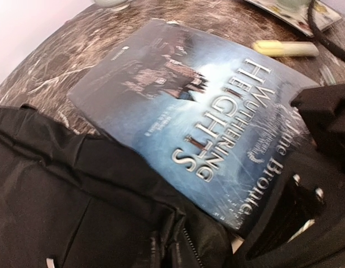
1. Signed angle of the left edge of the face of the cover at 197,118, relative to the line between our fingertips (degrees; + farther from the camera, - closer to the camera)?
11
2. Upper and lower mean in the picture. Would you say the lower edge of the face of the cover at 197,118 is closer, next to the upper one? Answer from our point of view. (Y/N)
Y
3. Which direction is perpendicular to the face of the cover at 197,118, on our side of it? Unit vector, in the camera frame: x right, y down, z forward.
(-0.16, -0.43, -0.89)
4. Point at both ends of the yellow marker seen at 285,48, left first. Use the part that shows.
252,48 and 319,50
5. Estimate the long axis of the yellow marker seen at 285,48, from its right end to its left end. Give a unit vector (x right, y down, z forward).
(-0.99, 0.13, 0.03)
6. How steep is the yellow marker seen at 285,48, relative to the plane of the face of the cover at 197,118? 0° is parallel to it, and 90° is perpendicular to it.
5 deg
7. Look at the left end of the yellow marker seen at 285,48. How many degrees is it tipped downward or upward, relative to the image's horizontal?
up by 2 deg
